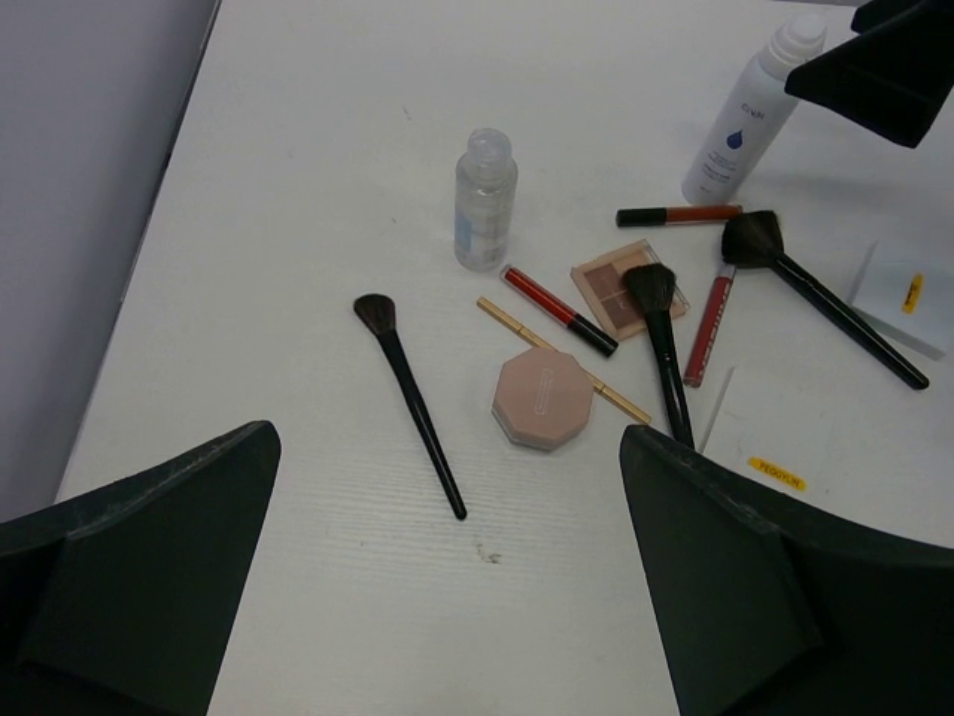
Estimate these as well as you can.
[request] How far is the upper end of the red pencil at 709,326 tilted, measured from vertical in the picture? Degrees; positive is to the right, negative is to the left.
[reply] 17
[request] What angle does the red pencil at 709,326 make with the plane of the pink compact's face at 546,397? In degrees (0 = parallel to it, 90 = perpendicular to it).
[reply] 1 degree
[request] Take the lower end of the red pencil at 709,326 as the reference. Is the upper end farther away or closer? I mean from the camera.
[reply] farther away
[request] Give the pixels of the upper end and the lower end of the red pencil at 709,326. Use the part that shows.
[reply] 728,264 and 690,385
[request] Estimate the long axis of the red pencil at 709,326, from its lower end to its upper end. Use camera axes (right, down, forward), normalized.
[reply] [0.40, -0.84, 0.36]
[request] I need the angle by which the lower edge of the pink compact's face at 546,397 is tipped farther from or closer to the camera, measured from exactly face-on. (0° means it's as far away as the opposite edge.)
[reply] closer to the camera by 17 degrees
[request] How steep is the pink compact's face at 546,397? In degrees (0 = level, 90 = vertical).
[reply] 2 degrees
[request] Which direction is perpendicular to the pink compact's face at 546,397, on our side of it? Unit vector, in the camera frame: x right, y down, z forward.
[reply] [0.03, -0.36, -0.93]
